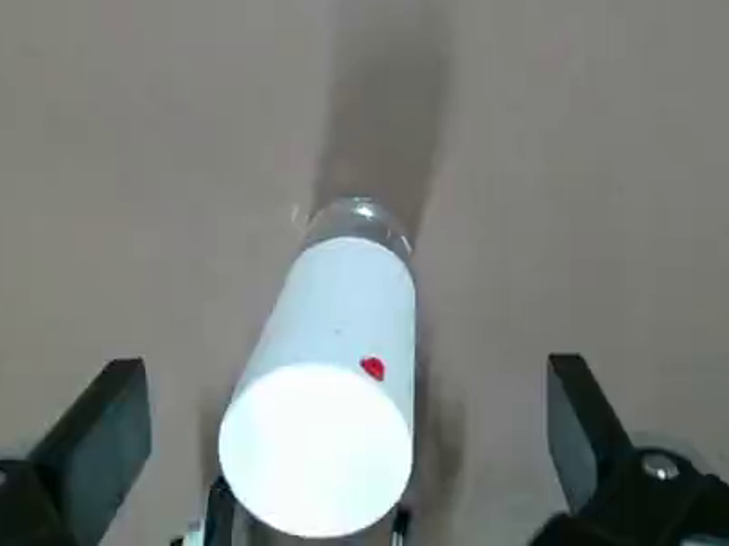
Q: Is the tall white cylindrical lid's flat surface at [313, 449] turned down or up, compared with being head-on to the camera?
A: Down.
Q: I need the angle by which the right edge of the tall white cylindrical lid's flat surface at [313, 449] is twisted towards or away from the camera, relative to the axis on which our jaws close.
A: Towards the camera by 1 deg.
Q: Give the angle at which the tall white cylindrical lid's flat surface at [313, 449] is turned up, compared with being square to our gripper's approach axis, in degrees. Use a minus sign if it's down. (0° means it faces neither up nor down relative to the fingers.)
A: -1
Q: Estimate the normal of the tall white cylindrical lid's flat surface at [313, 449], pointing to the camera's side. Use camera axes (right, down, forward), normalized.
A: (-0.06, 0.35, -0.94)
